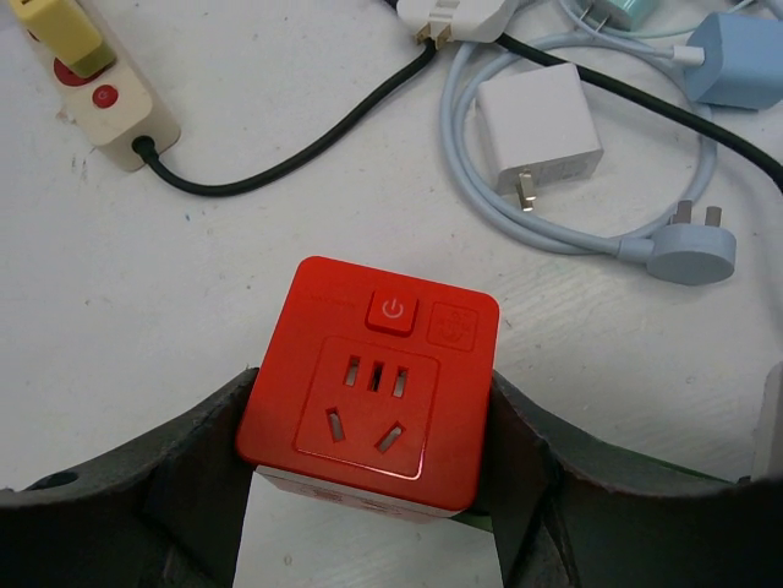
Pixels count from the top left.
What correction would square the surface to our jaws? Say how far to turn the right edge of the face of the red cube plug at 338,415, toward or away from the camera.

turn it toward the camera by 1°

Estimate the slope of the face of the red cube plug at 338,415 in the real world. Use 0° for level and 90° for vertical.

11°

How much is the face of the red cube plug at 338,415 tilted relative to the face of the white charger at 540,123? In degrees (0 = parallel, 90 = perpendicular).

12°

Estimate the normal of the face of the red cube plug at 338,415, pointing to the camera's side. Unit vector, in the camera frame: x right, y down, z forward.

[0.02, -0.38, -0.93]

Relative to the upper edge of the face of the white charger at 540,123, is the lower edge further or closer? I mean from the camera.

closer

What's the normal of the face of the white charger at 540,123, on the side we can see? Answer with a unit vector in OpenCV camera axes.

[-0.15, -0.25, -0.96]

